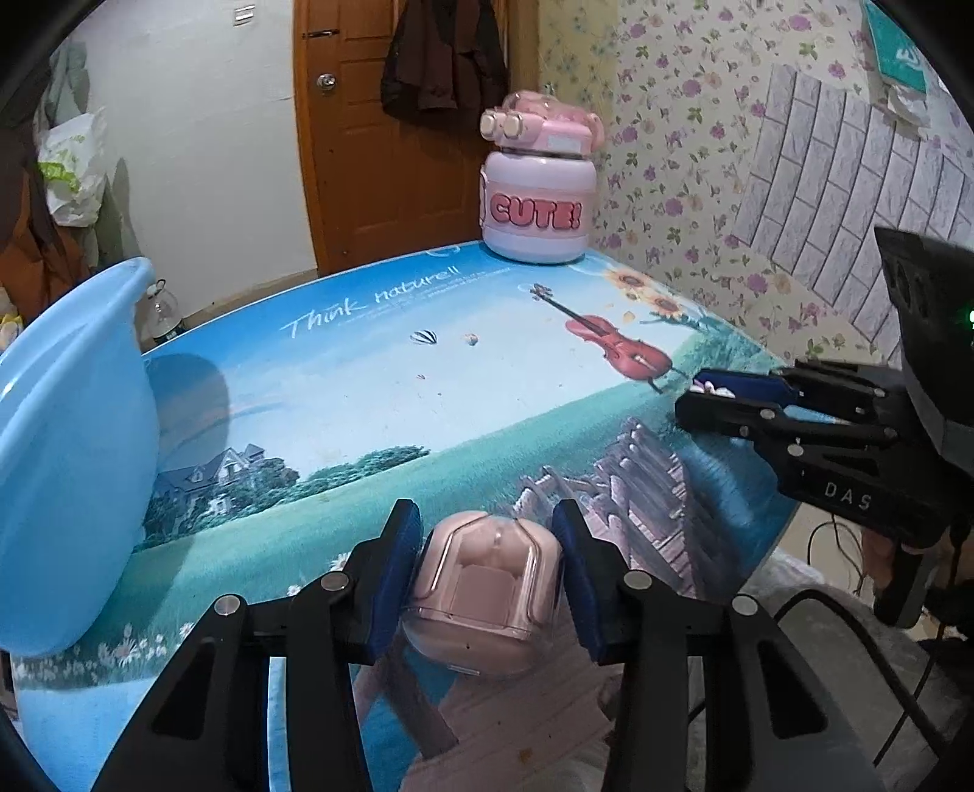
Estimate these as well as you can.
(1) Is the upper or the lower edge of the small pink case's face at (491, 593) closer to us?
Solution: Lower
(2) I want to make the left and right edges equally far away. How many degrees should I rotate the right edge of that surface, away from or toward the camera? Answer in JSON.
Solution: {"turn": "toward", "degrees": 5}
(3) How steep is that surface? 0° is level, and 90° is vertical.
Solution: 6°
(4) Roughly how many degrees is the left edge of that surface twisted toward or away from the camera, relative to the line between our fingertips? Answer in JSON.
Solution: {"direction": "toward", "degrees": 3}
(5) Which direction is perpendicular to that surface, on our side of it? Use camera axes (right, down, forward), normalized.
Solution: x=0.07, y=-0.70, z=-0.71
